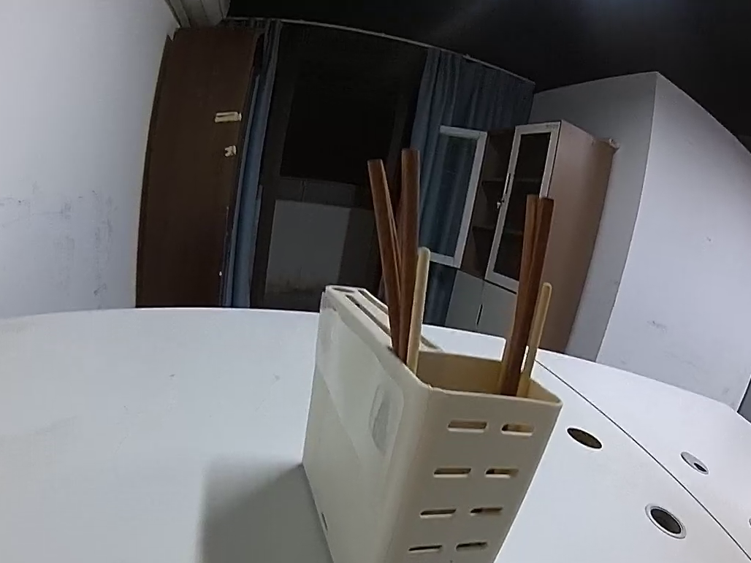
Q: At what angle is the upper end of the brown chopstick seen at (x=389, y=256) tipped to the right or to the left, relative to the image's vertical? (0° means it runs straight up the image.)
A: Left by 7°.
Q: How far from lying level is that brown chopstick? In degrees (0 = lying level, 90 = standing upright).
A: 70°.
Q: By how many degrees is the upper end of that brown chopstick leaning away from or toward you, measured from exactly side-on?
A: Away by 8°.
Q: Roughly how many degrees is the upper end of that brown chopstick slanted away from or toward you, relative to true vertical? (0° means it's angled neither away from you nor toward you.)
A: Away by 13°.
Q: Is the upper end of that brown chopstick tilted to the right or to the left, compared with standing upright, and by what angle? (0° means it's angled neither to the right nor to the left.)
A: Left by 16°.
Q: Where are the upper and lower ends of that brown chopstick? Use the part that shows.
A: (x=376, y=158) and (x=399, y=355)
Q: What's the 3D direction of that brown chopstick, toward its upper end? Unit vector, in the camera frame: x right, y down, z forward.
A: (-0.10, -0.99, 0.08)
